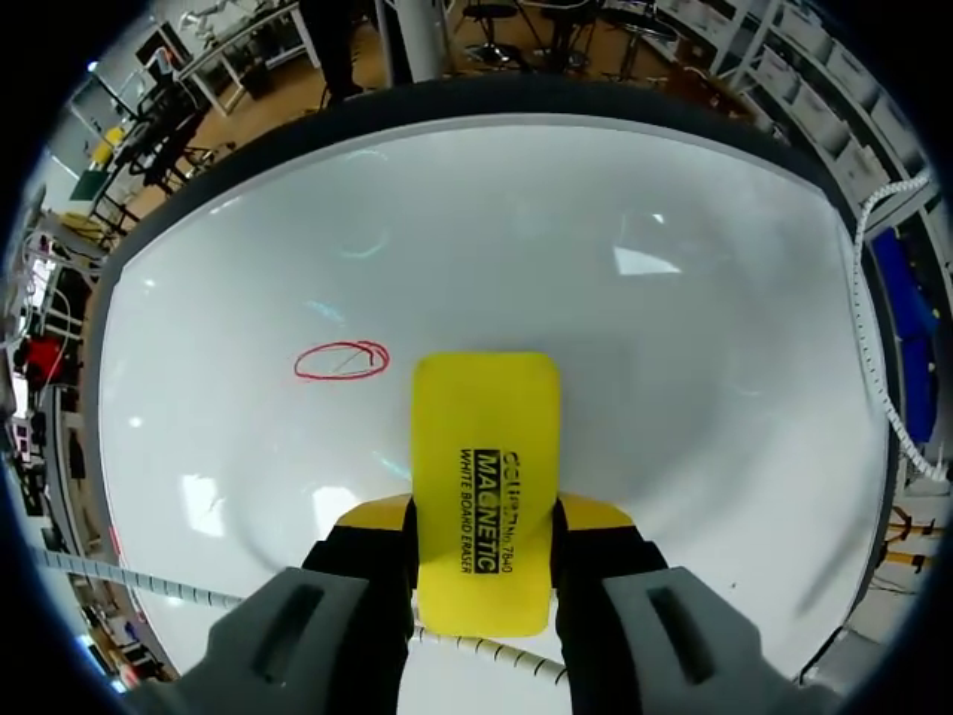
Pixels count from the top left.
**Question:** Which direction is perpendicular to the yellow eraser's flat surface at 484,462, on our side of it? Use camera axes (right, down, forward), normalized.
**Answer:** x=-0.03, y=-0.22, z=-0.98

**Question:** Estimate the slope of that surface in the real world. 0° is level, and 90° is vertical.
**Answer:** 2°.

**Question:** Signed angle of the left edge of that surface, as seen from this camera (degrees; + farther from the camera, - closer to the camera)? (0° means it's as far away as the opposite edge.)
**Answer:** 0

